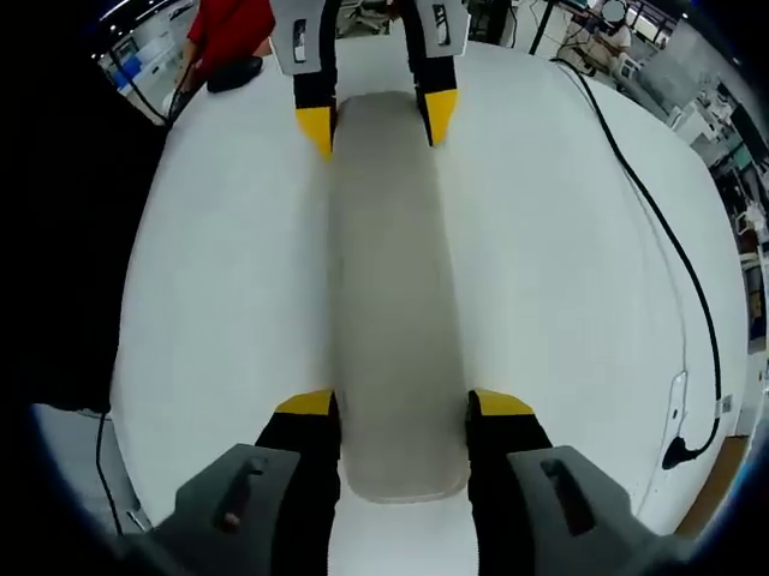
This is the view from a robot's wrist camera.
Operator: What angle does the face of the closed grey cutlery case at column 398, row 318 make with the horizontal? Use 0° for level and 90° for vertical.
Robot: 0 degrees
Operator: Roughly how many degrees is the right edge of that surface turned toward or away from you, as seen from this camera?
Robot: 0 degrees
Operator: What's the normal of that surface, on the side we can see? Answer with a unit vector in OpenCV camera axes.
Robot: x=-0.05, y=-0.23, z=-0.97
